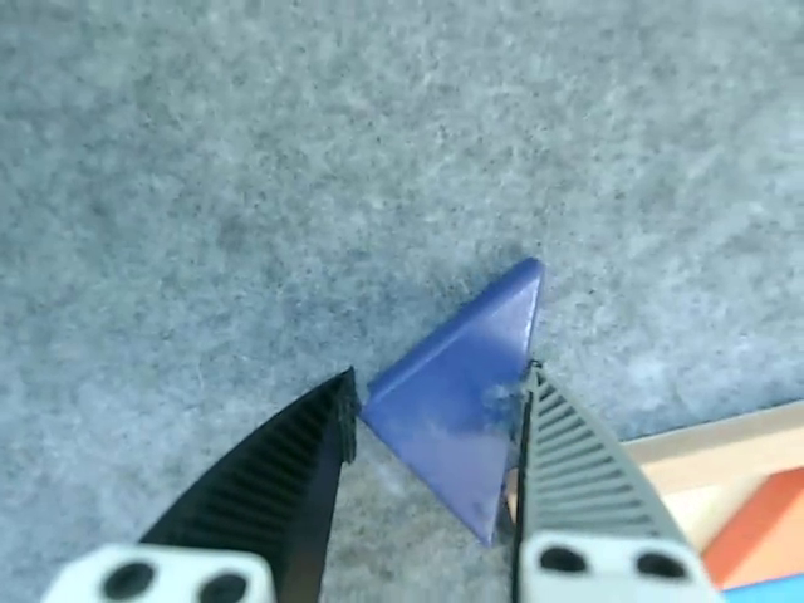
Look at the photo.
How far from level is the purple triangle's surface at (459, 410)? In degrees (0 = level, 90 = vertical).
1 degree
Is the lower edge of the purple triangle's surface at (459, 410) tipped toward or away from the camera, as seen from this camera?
away
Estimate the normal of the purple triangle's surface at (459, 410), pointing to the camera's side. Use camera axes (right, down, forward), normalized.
[0.00, 0.29, -0.96]
